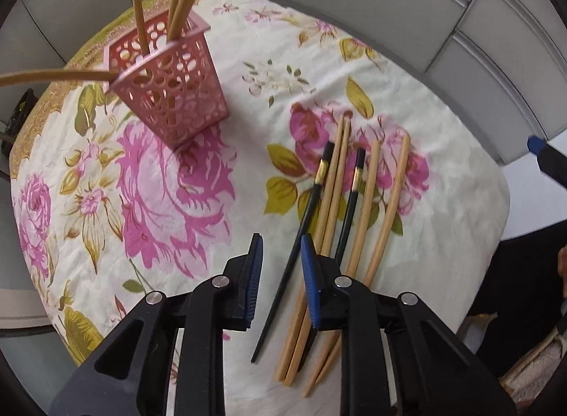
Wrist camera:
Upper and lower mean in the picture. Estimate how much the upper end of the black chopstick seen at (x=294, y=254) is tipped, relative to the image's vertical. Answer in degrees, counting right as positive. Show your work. Ends: upper (x=331, y=142); lower (x=252, y=362)
Result: 20
